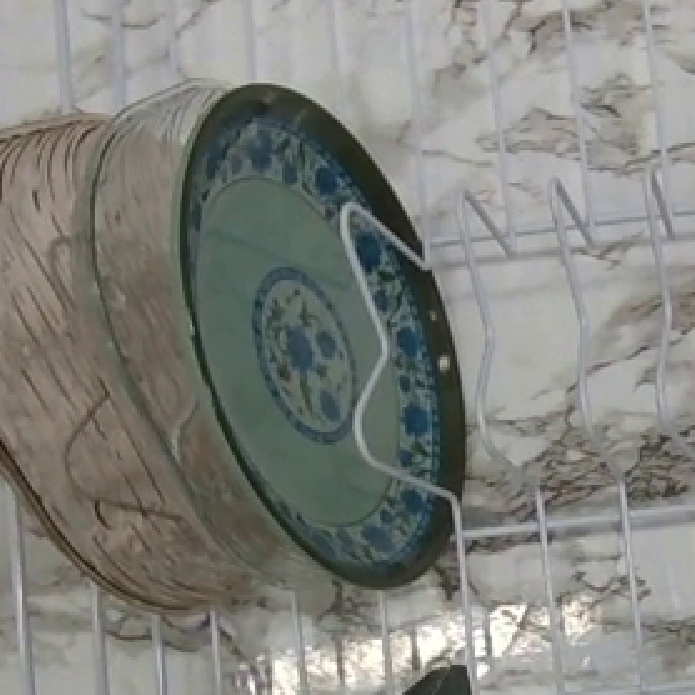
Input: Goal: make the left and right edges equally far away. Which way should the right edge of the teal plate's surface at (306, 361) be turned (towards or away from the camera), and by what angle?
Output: turn it towards the camera by 58 degrees
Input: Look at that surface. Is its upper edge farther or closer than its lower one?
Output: farther
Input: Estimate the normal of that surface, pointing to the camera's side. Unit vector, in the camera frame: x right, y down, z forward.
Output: [0.84, -0.24, -0.48]
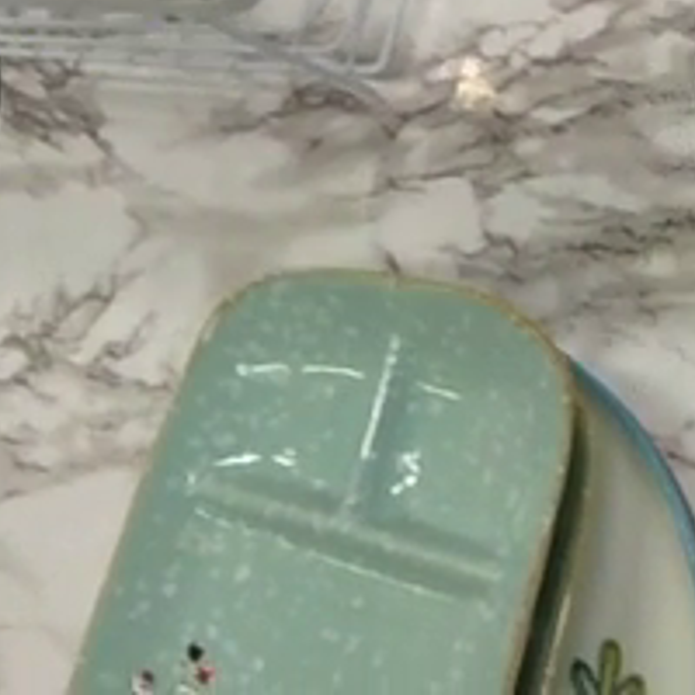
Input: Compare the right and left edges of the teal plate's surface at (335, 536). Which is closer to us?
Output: the right edge
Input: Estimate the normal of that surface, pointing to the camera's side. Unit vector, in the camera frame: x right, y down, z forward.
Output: [-0.52, -0.27, -0.81]
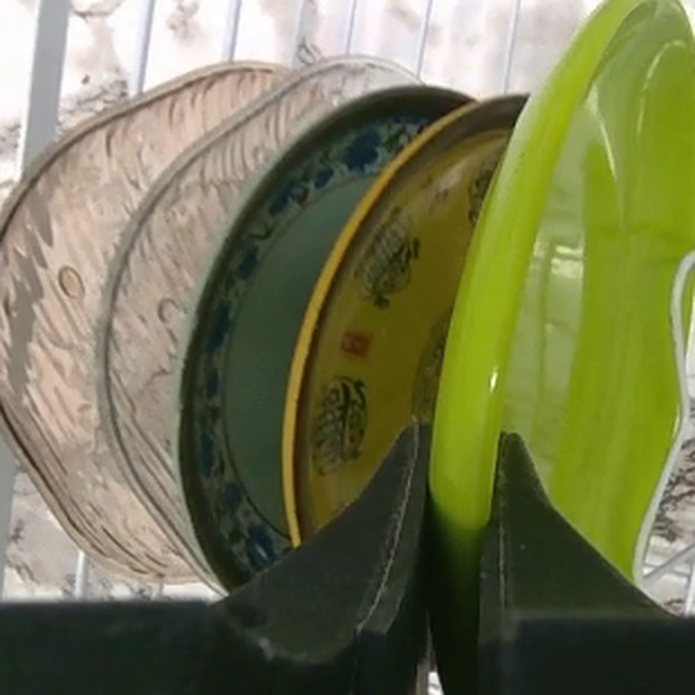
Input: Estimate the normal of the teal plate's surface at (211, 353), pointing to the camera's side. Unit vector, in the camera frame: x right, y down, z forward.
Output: [0.55, 0.13, -0.83]
